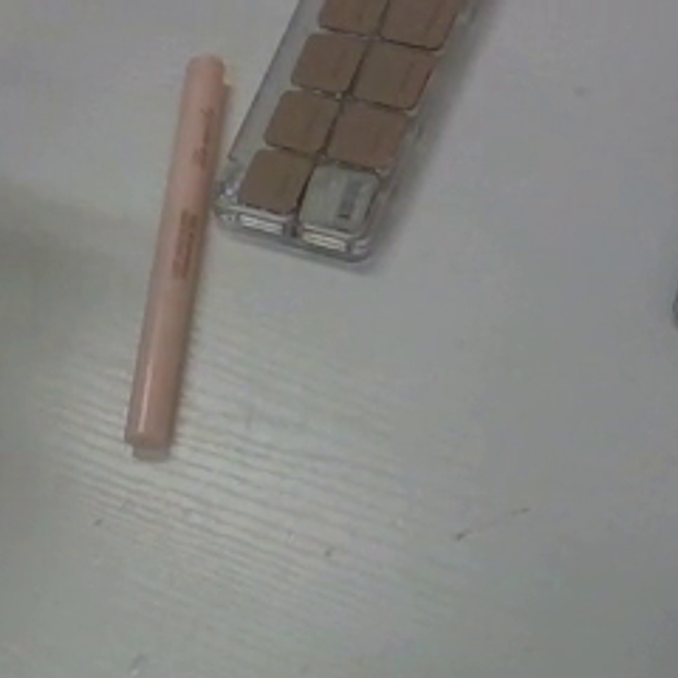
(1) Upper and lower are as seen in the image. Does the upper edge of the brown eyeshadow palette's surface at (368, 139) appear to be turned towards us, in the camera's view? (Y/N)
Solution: N
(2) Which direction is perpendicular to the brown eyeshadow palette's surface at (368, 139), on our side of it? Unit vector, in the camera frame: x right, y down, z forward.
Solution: (-0.05, -0.45, -0.89)
